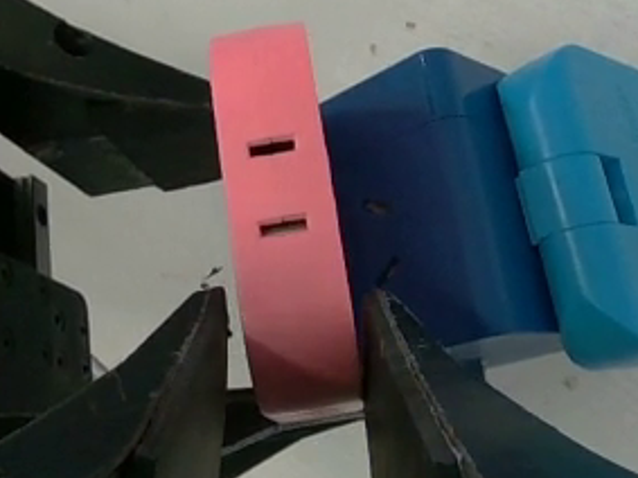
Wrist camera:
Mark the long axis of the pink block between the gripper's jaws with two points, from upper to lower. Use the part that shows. column 250, row 31 and column 314, row 419
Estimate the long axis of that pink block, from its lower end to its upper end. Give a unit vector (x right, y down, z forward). x=-0.17, y=-0.97, z=0.20
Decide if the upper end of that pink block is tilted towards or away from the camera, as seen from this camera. away from the camera
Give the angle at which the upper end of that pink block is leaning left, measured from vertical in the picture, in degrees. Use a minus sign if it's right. 9
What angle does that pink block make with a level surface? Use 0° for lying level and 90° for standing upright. 7°
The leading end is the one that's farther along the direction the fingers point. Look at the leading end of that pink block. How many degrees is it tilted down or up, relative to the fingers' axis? up by 26°
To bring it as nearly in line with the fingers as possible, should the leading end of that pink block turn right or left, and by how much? turn it right by 10°
